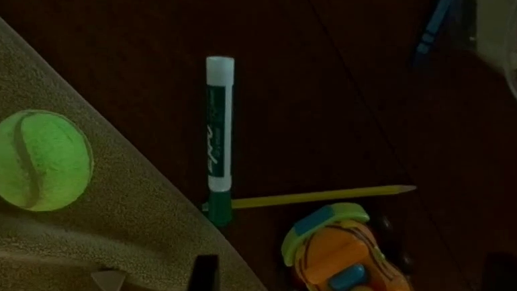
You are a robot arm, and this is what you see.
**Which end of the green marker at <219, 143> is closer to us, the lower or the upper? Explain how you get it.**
Ends: lower <219, 226>; upper <219, 57>
Axis, upper to lower (right, down, forward): x=-0.04, y=0.96, z=0.29
Result: upper

